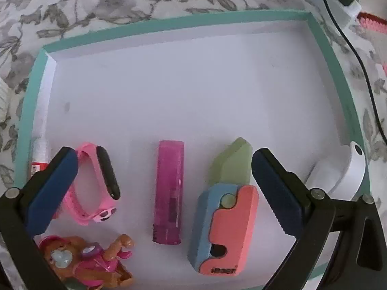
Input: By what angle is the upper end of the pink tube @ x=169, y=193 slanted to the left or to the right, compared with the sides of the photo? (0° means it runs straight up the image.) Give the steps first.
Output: Ends: upper x=170, y=140; lower x=167, y=244
Result: right by 2°
